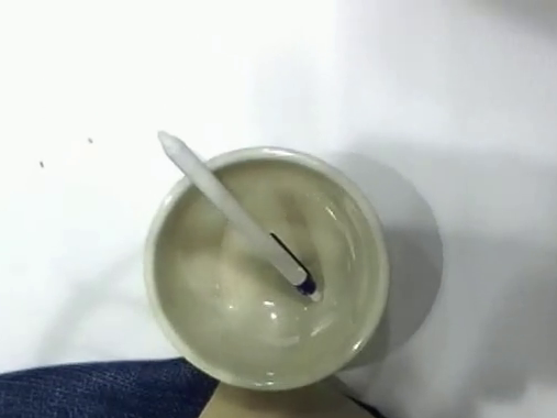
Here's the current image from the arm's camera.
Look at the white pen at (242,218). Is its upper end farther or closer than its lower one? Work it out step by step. Ends: upper (159,133); lower (320,298)
Axis, lower to upper (right, down, forward): [-0.54, -0.59, -0.60]
Result: closer
